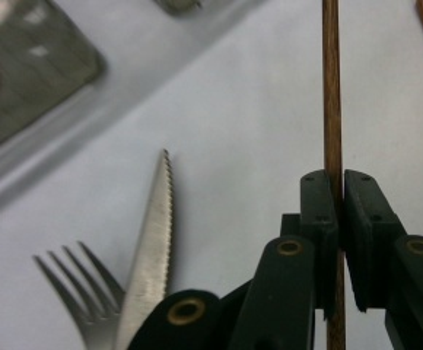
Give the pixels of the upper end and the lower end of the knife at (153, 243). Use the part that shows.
(170, 152) and (133, 349)
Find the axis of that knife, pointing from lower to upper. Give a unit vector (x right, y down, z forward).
[0.17, -0.98, 0.06]
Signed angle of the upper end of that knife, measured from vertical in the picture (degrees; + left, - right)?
-11
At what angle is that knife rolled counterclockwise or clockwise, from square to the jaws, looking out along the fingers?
clockwise by 9 deg
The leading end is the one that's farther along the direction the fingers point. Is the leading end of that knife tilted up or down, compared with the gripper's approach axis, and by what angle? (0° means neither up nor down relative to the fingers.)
up by 66 deg
